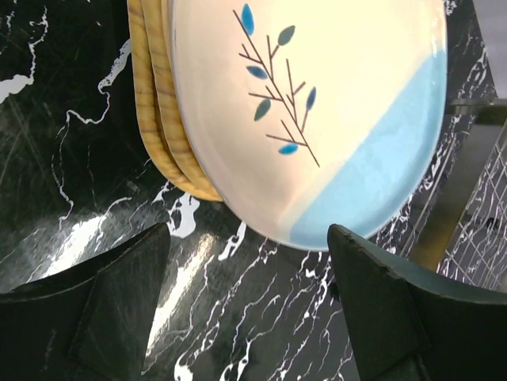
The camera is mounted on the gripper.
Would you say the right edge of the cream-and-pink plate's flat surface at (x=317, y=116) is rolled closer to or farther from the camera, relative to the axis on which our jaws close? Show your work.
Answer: Normal (right, down, forward): (0.52, 0.15, -0.84)
Line between the fingertips: (1.00, 0.01, 0.00)
Result: Farther.
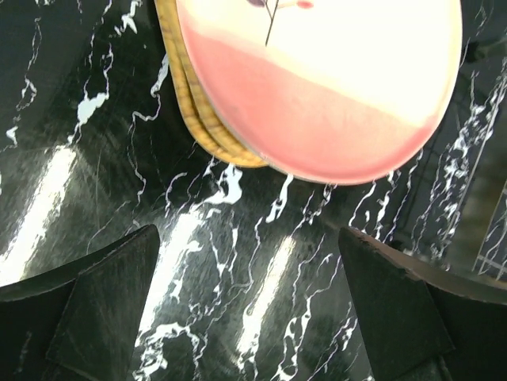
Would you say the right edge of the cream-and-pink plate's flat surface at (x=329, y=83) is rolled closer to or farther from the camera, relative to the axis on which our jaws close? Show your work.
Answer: Normal (right, down, forward): (0.34, 0.05, -0.94)
Line between the fingertips: (1.00, 0.01, 0.00)
Result: Farther.
